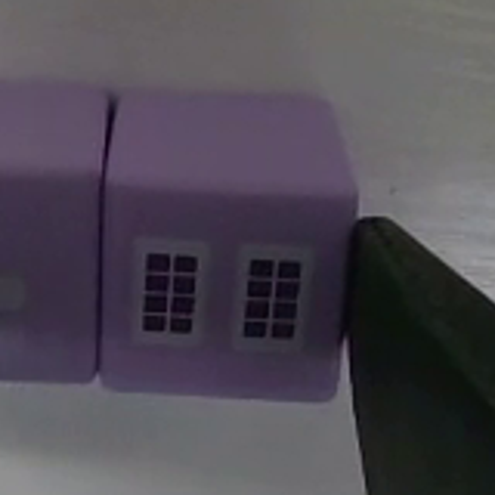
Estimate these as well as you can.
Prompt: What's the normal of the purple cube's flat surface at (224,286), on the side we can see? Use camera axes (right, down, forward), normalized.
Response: [0.07, 0.41, -0.91]

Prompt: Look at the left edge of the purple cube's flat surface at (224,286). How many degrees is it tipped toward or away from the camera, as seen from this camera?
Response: 4° toward.

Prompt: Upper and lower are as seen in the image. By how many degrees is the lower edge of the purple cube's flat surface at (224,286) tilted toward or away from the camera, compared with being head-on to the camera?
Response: 26° away.

